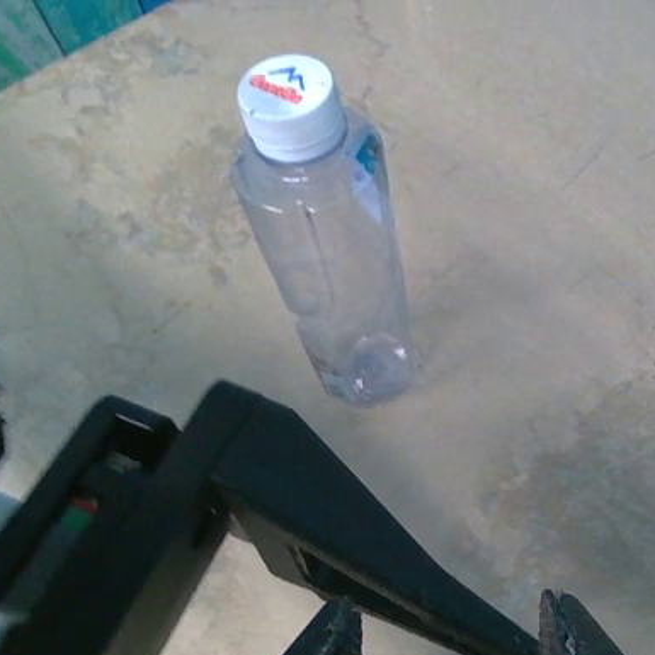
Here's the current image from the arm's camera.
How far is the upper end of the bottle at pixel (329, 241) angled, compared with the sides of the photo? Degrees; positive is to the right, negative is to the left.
-14
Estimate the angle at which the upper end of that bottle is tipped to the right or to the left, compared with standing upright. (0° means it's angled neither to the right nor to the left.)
right by 2°
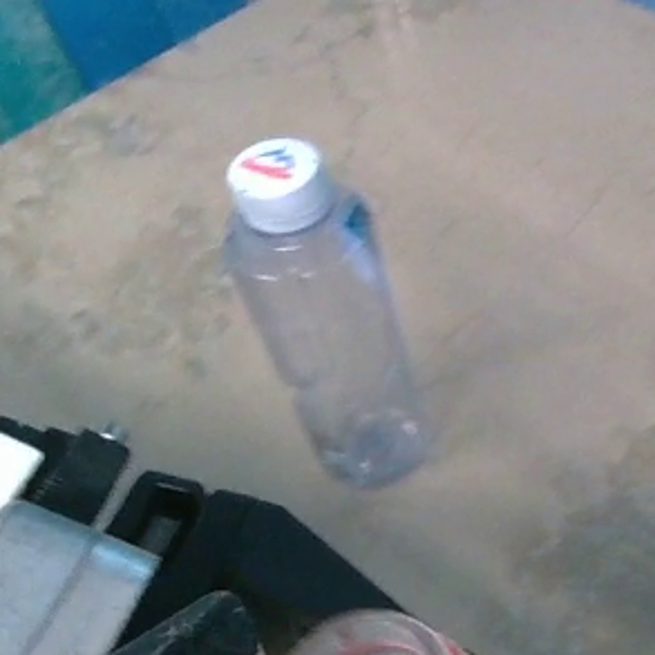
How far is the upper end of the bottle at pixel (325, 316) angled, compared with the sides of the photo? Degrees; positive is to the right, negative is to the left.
-20
